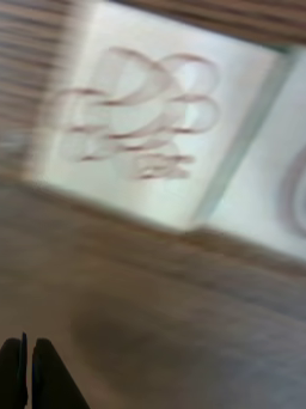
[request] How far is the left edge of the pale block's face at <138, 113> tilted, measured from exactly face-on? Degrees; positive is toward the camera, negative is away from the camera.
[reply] 0
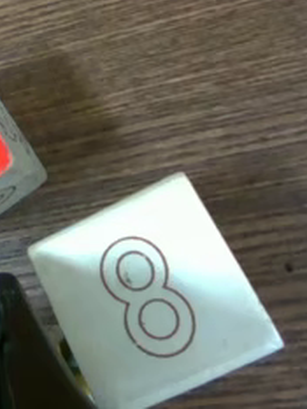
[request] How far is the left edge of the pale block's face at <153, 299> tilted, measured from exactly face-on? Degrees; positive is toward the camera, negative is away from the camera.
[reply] -2
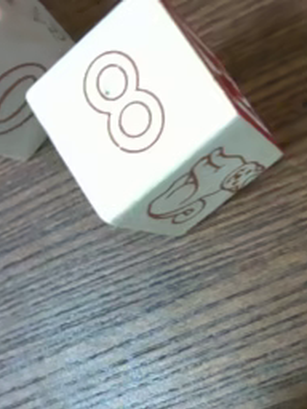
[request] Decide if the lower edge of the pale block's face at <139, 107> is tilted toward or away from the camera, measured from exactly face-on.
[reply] Toward
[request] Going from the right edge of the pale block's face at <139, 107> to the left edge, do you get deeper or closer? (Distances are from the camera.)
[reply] Deeper
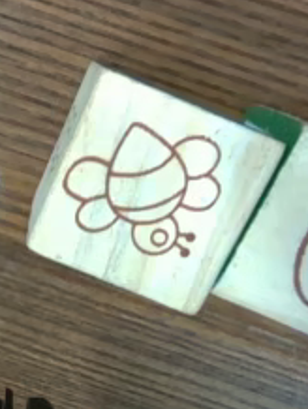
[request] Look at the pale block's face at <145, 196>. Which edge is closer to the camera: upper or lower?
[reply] Upper
